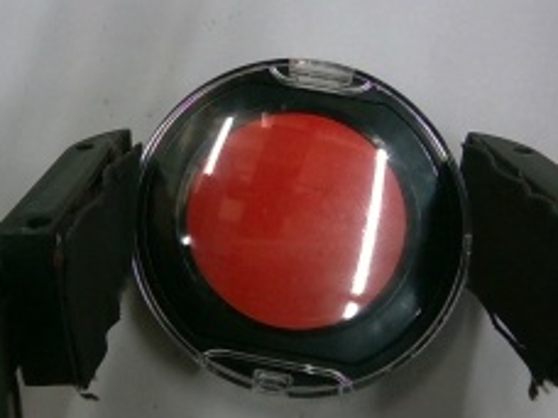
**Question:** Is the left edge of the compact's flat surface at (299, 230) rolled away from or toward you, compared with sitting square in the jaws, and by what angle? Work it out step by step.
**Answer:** Normal (right, down, forward): (0.07, -0.19, -0.98)
Line between the fingertips: (1.00, 0.00, 0.06)
Result: 1° toward

